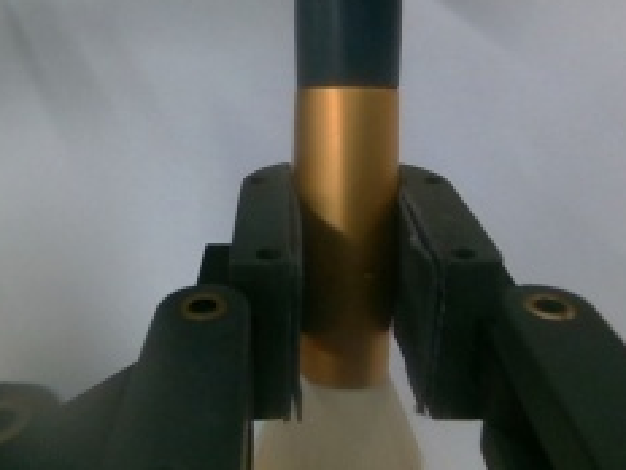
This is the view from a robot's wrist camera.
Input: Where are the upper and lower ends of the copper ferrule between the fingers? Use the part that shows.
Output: column 348, row 87 and column 348, row 387
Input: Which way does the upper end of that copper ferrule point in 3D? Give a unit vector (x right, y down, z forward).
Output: [-0.02, -0.87, -0.49]
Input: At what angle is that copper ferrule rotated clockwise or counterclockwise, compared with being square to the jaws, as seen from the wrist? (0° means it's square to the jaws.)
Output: 3° counterclockwise
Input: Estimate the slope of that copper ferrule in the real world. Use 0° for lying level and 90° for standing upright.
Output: 58°
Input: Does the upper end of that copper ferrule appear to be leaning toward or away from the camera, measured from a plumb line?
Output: away
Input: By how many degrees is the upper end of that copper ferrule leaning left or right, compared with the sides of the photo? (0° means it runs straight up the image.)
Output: 0°
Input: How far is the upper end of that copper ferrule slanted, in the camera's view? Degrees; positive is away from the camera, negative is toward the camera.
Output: -31
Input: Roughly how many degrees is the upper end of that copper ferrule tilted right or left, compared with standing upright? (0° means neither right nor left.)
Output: 14° right
